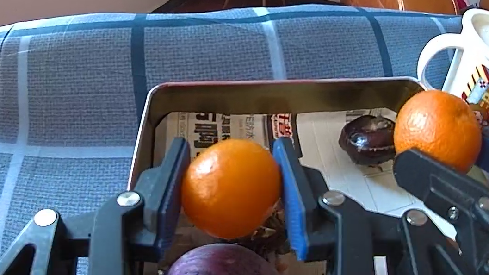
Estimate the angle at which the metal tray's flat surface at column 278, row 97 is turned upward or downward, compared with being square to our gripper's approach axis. Down by 28°
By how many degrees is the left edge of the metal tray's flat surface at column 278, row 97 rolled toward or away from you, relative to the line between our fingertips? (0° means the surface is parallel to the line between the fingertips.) Toward by 4°
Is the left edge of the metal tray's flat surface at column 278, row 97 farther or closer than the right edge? Closer
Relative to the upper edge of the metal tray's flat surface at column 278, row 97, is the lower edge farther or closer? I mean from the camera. Farther
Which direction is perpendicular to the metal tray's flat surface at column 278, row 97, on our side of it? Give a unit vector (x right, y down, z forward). (0.10, 0.83, -0.55)
